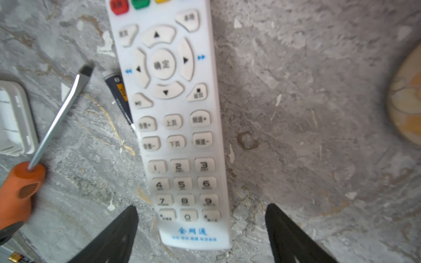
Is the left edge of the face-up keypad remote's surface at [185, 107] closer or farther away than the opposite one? farther away
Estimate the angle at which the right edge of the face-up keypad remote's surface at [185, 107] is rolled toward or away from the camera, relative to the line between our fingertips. toward the camera by 11°
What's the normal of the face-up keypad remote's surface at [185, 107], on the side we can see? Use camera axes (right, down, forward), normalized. (-0.12, 0.28, -0.95)
